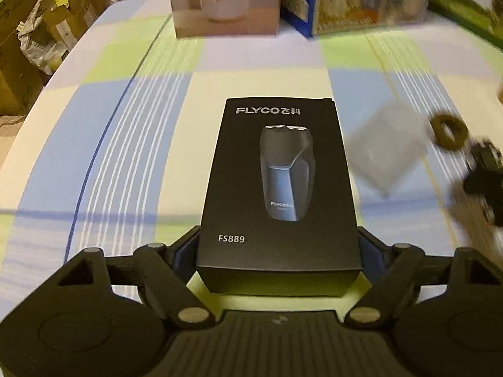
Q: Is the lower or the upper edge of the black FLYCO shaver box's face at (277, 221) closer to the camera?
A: Lower
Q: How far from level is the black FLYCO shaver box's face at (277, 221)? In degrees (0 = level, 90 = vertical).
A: 3°
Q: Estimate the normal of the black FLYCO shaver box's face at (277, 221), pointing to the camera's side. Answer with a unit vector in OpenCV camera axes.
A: (-0.08, -0.55, -0.83)
